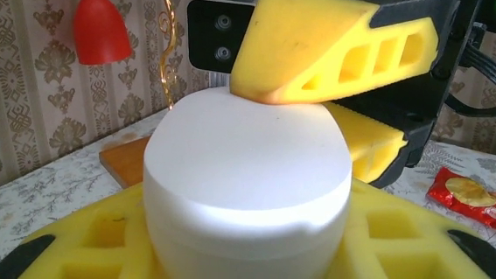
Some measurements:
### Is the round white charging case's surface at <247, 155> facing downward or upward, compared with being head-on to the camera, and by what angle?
Up by 53 degrees

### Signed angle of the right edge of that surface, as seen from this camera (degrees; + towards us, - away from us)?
-3

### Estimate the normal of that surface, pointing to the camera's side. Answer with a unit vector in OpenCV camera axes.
x=0.04, y=-0.82, z=-0.56

